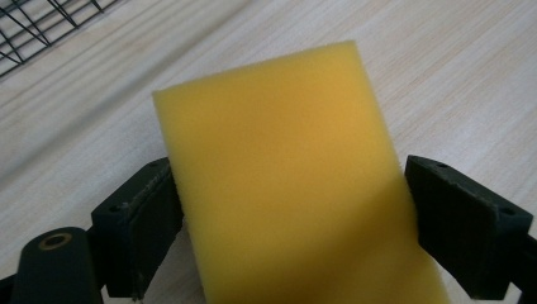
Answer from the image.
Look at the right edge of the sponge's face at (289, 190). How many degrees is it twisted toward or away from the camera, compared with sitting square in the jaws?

4 degrees away from the camera

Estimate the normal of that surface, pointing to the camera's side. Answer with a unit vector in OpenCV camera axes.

[0.06, -0.12, -0.99]

